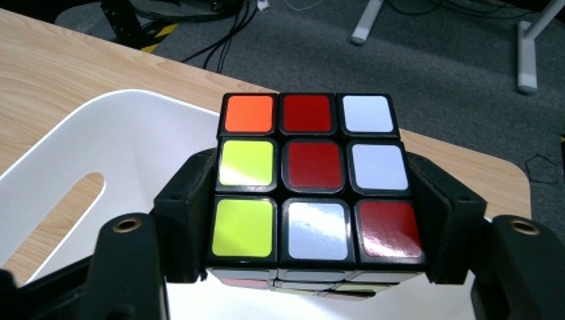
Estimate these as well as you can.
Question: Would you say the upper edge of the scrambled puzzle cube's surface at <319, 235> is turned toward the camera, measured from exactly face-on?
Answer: No.

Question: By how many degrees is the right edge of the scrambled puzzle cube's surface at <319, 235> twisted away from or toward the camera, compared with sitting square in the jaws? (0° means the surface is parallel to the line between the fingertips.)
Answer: 1° toward the camera.

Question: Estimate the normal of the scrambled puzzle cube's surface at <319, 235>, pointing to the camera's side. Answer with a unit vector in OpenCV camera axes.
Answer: x=-0.01, y=-0.49, z=-0.87

